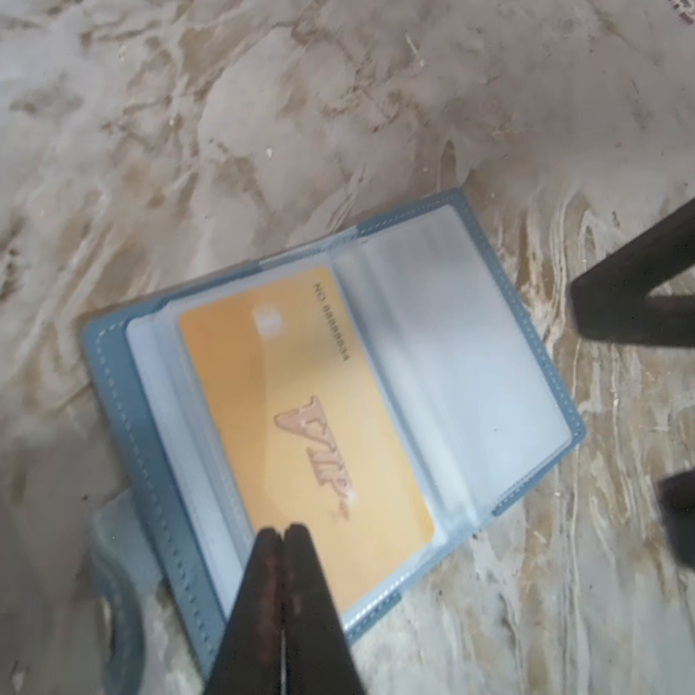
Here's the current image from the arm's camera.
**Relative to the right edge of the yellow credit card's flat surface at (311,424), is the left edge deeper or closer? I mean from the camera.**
Closer

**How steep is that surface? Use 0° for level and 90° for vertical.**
1 degree

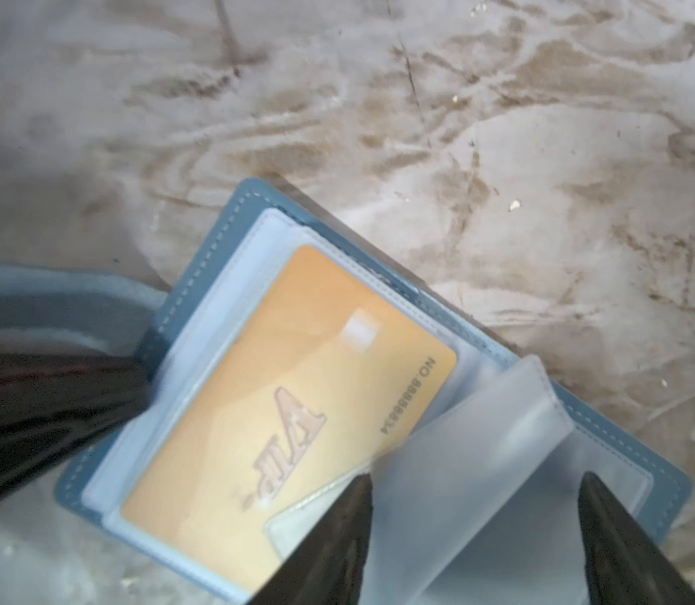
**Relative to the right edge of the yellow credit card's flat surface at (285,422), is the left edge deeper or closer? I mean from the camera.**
Deeper

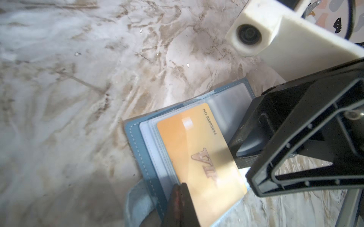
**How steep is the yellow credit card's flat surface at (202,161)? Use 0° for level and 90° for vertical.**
6 degrees

